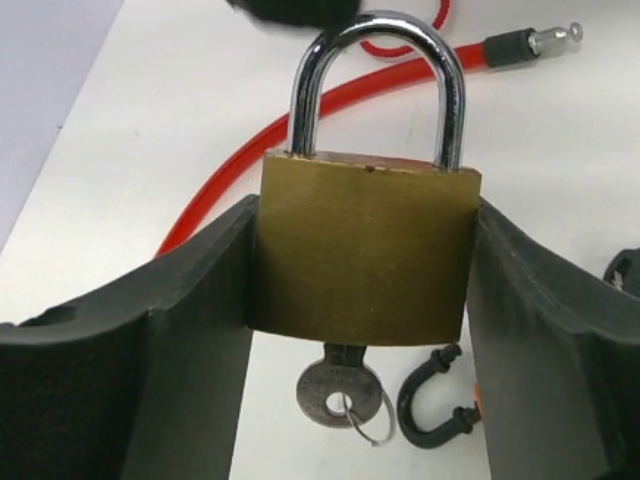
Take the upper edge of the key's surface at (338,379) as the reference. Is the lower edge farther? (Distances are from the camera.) Yes.
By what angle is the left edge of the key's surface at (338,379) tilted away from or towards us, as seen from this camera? Away from us by 5°.
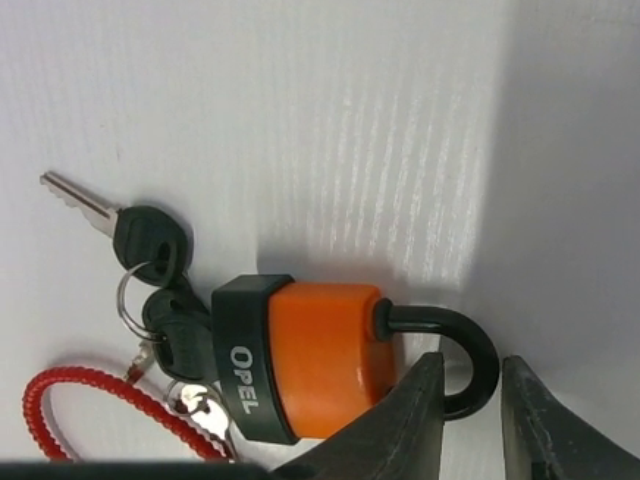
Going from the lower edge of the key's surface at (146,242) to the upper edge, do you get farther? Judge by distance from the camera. No.
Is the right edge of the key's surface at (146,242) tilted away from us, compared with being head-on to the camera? No.
